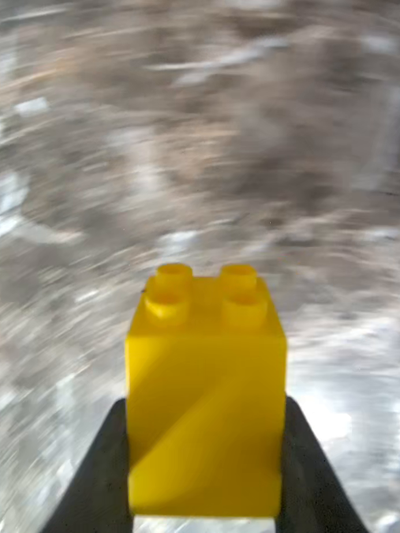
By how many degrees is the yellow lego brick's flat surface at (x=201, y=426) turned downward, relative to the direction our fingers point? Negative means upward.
-17

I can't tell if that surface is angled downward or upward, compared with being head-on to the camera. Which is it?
Downward

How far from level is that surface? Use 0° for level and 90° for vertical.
15°

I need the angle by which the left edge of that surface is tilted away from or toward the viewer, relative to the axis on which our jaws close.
Away from the viewer by 1°

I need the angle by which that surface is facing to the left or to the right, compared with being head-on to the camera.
To the left by 2°

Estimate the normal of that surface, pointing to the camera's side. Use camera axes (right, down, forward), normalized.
(-0.02, 0.32, -0.95)

